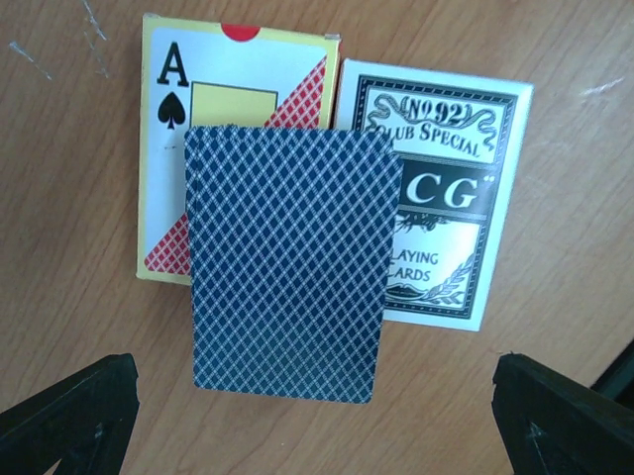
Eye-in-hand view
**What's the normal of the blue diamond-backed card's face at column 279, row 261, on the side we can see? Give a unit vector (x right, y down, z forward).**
(-0.01, 0.21, -0.98)

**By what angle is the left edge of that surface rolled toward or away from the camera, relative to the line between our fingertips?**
1 deg away

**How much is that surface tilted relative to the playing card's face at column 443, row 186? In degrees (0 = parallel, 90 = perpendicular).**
1 deg

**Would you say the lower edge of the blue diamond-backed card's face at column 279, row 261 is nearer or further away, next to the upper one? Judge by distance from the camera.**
further away

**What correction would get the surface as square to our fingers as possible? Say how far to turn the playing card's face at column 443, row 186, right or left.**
0 deg

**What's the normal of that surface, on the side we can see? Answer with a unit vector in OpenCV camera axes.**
(0.01, 0.19, -0.98)

